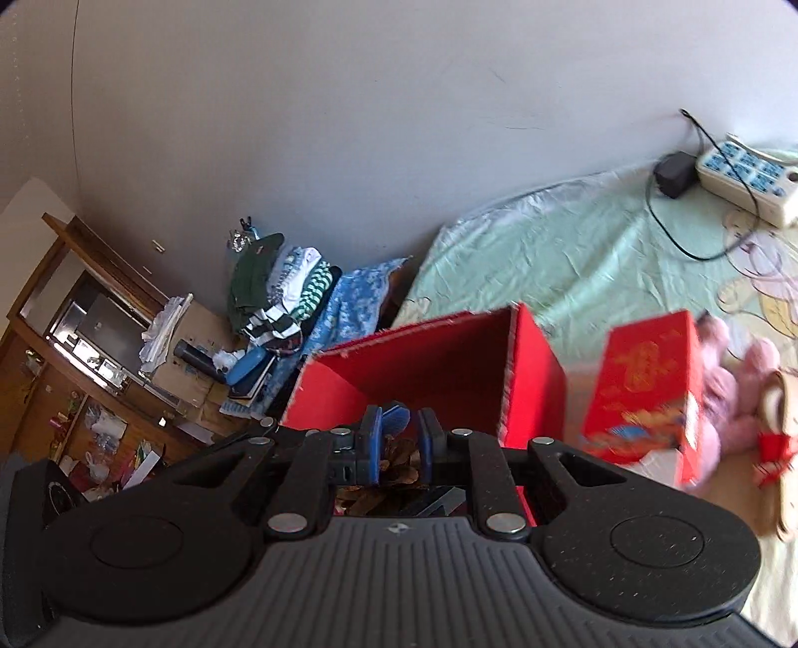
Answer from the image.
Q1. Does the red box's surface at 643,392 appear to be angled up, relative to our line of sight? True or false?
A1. True

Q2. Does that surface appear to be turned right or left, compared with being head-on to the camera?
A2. Left

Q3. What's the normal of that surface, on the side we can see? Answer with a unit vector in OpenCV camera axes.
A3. [-0.65, -0.71, -0.28]

